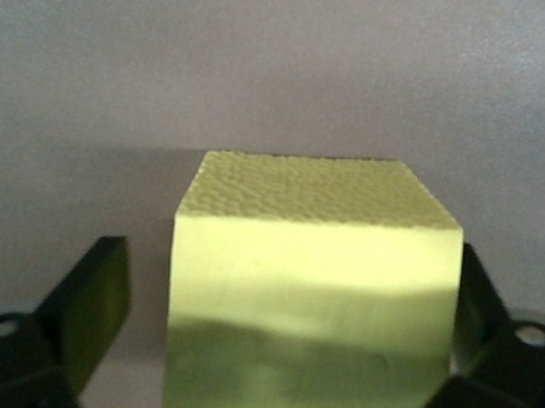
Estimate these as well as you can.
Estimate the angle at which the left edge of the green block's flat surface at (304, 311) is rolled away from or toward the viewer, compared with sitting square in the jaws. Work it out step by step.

Normal (right, down, forward): x=0.03, y=0.25, z=-0.97
Line between the fingertips: x=1.00, y=-0.01, z=-0.09
Result: toward by 7°

